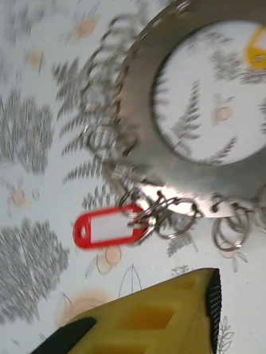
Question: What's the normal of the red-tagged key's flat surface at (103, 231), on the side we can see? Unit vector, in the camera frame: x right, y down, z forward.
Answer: [-0.59, -0.16, -0.79]

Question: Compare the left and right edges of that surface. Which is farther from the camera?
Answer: left

